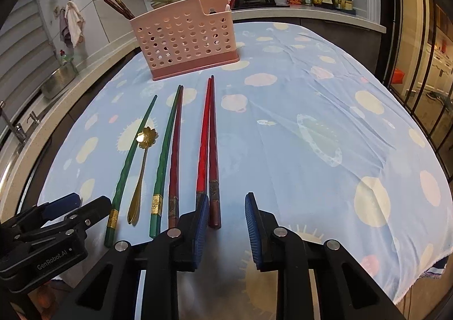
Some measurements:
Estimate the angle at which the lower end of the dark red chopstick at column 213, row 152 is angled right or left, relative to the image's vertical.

1 degree right

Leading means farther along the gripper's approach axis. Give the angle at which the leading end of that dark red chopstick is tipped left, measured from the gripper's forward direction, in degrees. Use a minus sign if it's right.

5

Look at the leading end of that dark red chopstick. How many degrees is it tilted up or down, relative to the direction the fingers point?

36 degrees up

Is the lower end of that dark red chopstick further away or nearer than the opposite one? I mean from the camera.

Nearer

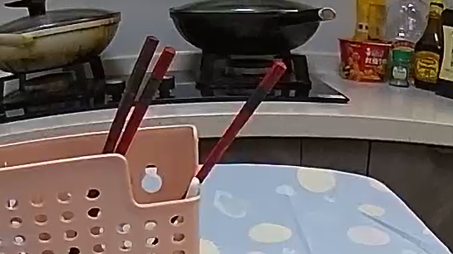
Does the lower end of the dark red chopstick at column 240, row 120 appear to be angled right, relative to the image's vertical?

No

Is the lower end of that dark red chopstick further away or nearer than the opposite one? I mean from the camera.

Further away

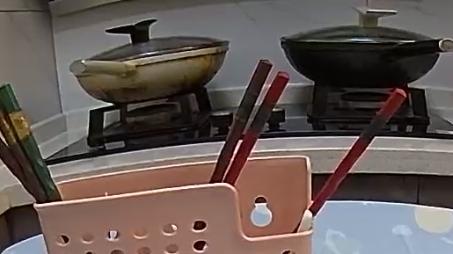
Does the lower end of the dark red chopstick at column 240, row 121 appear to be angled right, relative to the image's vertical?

No

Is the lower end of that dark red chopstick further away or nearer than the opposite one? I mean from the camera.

Further away

